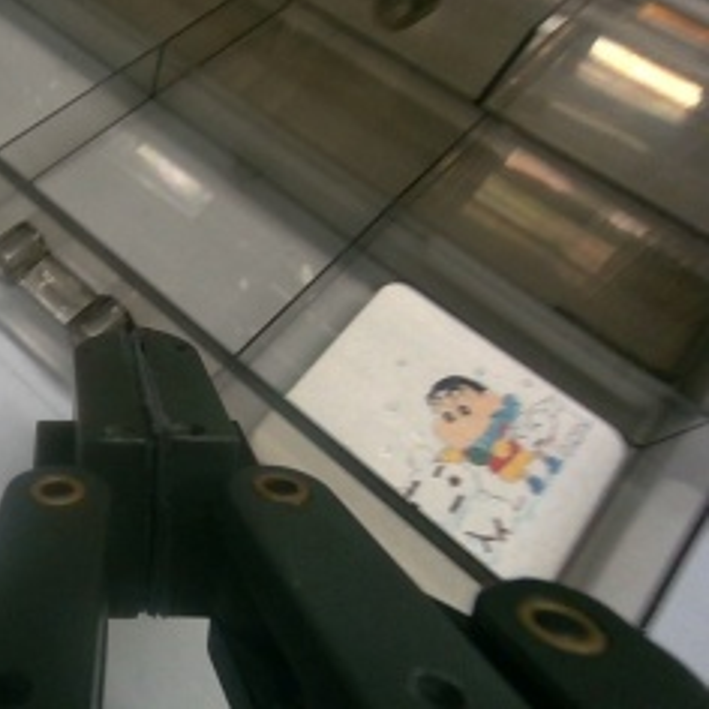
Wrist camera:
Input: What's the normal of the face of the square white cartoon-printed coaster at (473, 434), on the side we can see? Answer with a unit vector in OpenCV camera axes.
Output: [0.38, -0.47, -0.80]
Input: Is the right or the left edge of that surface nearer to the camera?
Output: Left
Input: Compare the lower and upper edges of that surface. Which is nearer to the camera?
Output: Lower
